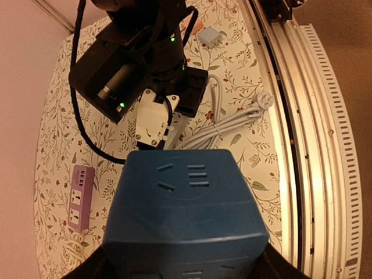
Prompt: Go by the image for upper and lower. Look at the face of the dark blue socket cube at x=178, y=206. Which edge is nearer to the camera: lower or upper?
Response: lower

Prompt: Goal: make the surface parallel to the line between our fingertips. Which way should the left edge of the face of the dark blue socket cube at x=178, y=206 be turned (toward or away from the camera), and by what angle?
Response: turn it 1 degree away from the camera

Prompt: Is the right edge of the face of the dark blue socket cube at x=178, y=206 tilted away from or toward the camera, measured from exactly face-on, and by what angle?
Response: 0 degrees

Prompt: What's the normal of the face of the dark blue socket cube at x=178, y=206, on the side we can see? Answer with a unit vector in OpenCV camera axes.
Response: x=0.02, y=-0.88, z=-0.48

